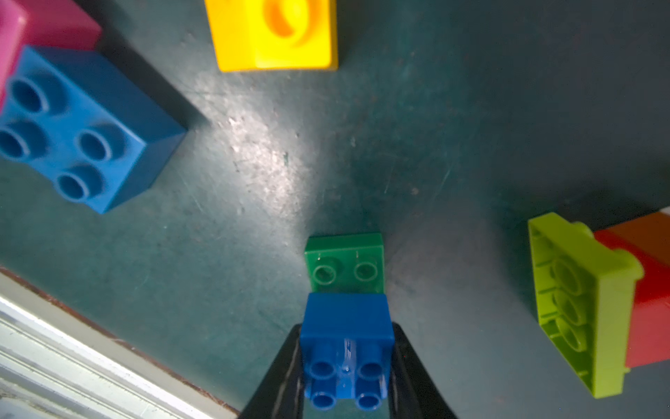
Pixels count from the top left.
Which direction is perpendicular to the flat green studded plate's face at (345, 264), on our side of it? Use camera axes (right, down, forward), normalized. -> x=-0.07, y=0.31, z=-0.95
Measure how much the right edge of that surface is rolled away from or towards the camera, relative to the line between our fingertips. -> Towards by 3 degrees.
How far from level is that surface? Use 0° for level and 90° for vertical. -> 9 degrees.
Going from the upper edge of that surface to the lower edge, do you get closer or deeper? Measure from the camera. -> Deeper.
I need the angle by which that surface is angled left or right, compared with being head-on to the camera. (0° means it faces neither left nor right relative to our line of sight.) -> Left by 2 degrees.
